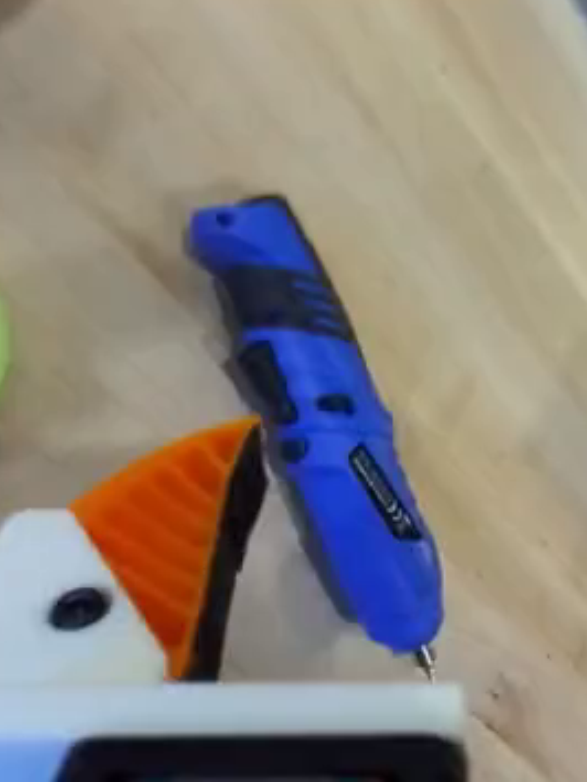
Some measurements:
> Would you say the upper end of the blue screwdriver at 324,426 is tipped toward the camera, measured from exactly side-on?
yes
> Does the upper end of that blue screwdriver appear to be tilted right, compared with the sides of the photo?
no
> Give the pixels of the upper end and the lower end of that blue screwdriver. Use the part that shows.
238,197 and 411,656
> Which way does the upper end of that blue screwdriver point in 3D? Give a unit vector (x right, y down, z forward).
(-0.35, -0.93, -0.13)
